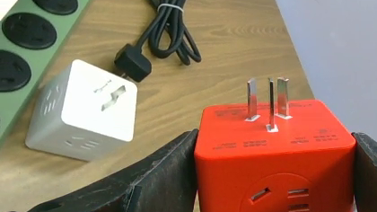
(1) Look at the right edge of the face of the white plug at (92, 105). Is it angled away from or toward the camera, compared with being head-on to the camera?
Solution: Away from the camera.
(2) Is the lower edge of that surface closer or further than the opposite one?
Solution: Closer.
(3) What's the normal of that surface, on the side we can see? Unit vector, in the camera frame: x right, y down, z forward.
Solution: (0.65, -0.34, -0.68)
